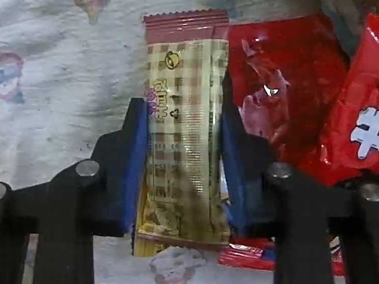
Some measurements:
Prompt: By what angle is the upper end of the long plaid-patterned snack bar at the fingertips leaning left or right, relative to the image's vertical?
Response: right by 2 degrees

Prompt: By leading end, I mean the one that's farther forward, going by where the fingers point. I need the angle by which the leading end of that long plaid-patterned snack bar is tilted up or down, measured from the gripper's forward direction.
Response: up by 56 degrees

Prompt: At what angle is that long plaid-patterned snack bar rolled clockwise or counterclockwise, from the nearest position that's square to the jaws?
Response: clockwise by 3 degrees

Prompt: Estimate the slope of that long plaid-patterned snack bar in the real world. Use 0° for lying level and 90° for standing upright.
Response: 9 degrees

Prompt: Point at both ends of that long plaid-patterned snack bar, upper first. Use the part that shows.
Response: 188,9 and 179,243

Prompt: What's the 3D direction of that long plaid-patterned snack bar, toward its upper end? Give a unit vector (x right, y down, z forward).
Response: x=0.04, y=-1.00, z=-0.04

